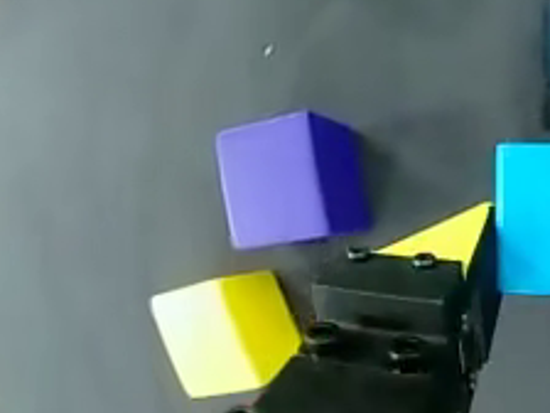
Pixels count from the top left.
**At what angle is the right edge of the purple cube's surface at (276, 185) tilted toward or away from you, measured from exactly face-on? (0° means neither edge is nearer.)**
31° toward

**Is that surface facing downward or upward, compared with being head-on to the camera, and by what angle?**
3° up

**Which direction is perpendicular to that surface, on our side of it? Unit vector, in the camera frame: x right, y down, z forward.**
x=-0.52, y=-0.01, z=-0.86

